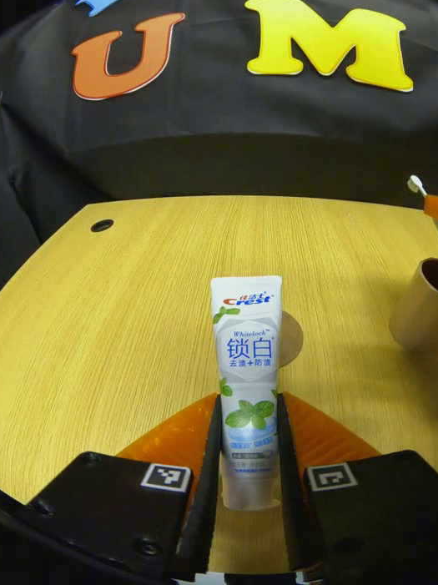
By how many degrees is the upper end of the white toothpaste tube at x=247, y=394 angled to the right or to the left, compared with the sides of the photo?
1° left
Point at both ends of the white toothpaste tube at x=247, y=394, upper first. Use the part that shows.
x=245, y=275 and x=250, y=510
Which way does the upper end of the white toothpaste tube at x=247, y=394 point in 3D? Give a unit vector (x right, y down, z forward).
(0.01, -0.98, 0.20)
